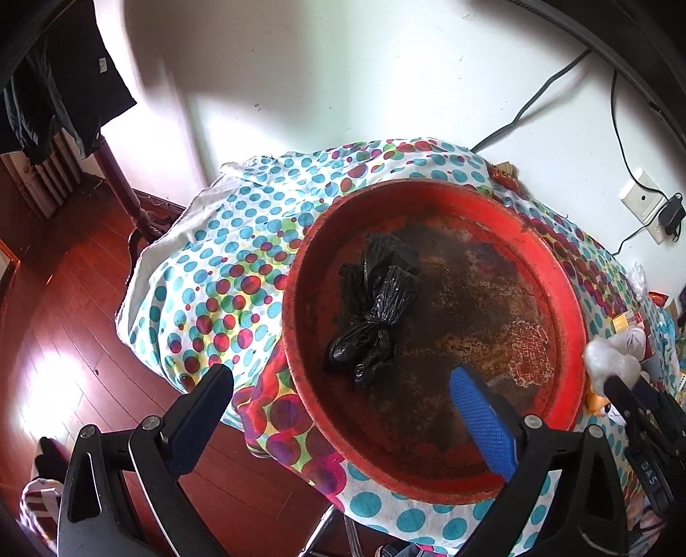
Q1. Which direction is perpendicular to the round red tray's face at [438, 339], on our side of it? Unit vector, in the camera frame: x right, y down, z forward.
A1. x=0.09, y=-0.51, z=-0.85

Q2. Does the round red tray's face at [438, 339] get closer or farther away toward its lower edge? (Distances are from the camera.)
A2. closer

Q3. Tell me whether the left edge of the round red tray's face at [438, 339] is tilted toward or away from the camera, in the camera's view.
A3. toward

